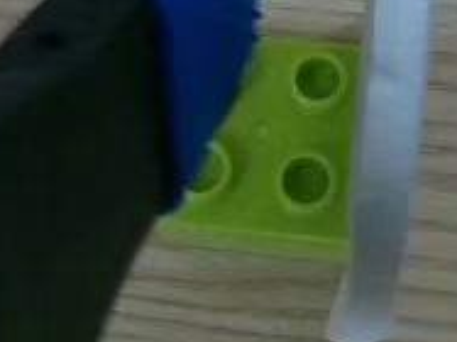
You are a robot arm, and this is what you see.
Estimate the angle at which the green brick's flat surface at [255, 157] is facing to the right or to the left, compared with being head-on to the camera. 6° left
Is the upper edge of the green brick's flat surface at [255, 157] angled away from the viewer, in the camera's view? Yep
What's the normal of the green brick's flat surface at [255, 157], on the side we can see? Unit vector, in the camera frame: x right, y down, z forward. (-0.13, -0.17, -0.98)
